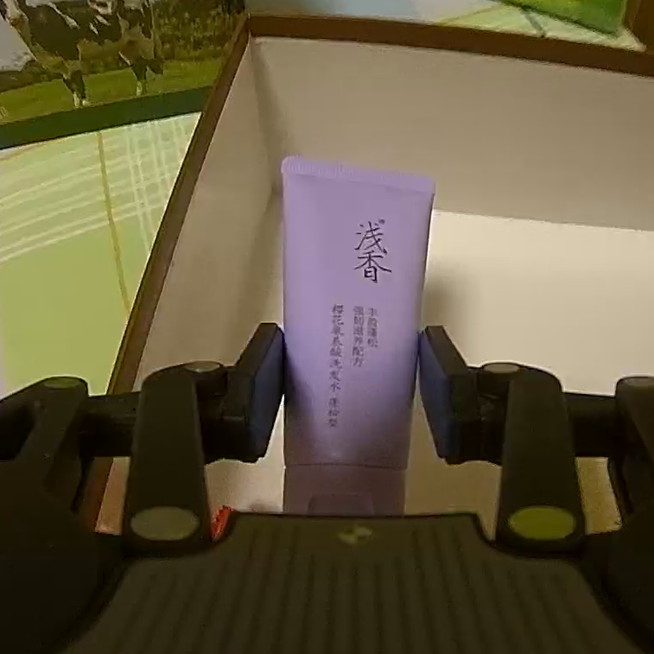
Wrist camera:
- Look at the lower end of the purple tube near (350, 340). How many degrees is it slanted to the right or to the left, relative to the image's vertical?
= to the left by 3 degrees
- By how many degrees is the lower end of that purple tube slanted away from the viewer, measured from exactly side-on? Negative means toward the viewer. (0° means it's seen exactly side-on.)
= 5
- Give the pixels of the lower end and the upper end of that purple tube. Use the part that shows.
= (339, 517) and (361, 162)
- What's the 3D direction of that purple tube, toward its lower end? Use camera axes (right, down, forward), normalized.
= [-0.06, 1.00, 0.07]
